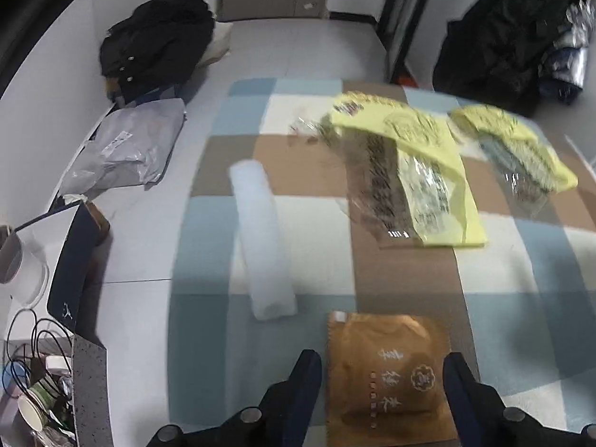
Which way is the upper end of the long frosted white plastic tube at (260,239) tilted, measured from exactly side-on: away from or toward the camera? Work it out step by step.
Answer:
Ends: upper (248,159); lower (278,318)
Axis, lower to upper (right, down, forward): x=-0.22, y=-0.80, z=0.56
Result: away from the camera
